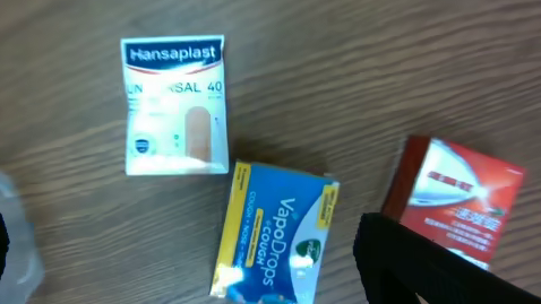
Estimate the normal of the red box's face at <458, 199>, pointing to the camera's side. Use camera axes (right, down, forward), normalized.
x=0.18, y=0.18, z=-0.97

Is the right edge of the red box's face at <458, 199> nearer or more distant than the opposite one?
More distant.

